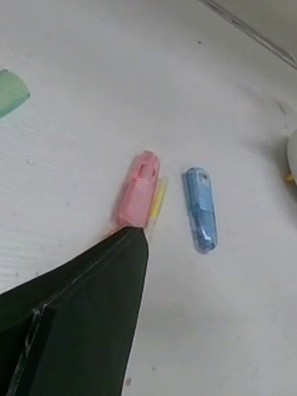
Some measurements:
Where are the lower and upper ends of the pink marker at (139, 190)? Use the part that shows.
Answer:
(127, 228) and (150, 152)
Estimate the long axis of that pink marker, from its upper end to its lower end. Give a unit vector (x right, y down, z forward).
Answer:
x=-0.19, y=0.70, z=-0.68
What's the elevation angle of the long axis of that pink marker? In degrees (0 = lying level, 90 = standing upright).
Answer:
3 degrees.
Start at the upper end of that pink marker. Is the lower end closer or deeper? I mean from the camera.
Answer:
Closer.
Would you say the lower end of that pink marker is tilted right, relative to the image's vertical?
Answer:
No.
